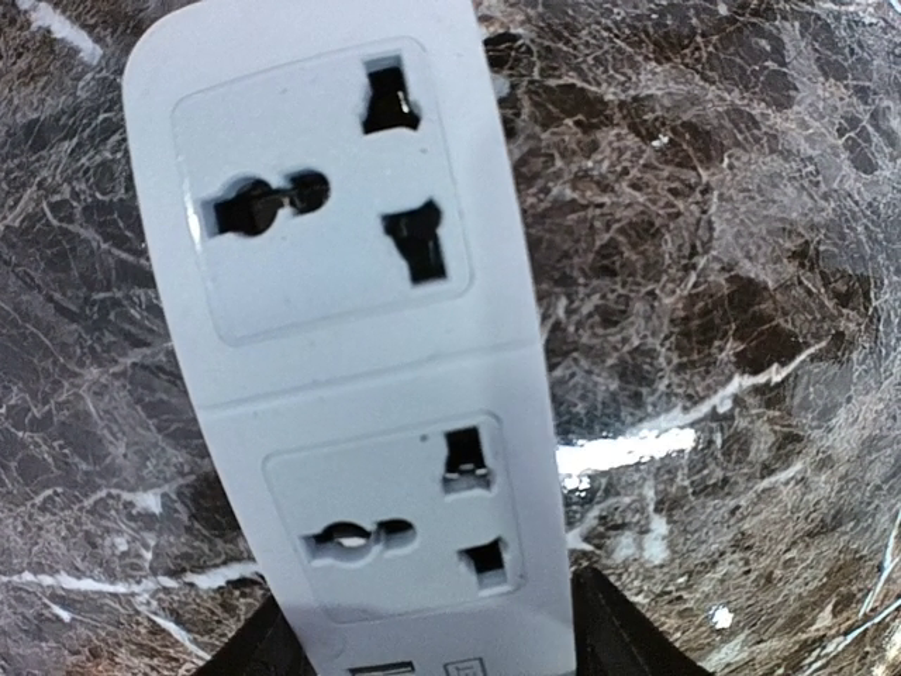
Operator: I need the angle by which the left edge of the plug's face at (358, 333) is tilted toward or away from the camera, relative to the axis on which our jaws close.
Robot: toward by 4 degrees
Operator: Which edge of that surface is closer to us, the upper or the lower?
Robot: upper
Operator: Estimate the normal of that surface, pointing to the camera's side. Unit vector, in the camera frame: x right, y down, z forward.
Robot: x=0.08, y=0.21, z=-0.97
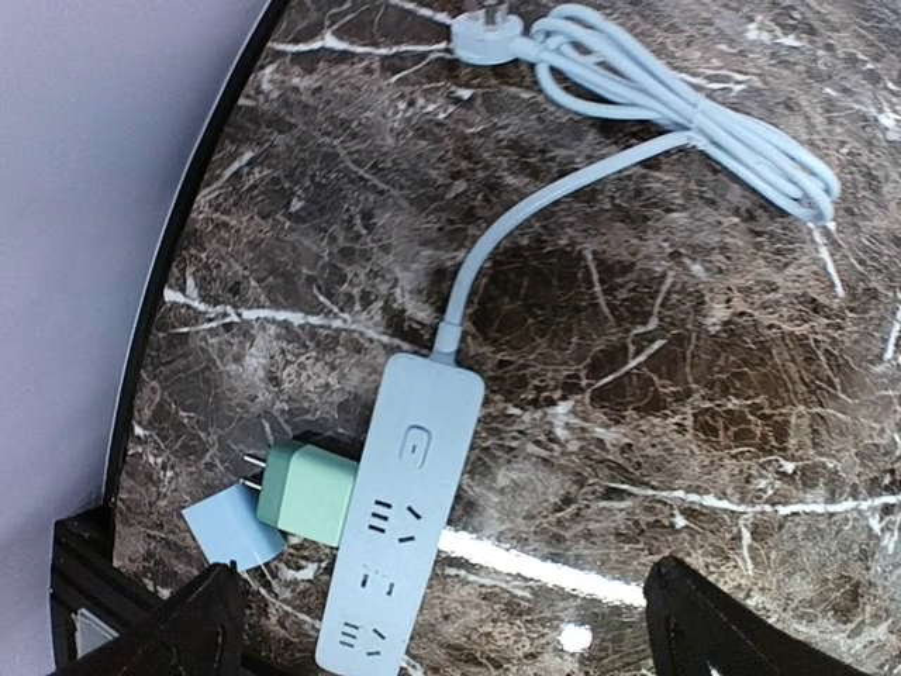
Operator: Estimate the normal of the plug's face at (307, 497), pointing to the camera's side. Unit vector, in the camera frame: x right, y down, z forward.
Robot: x=-0.05, y=-0.02, z=-1.00
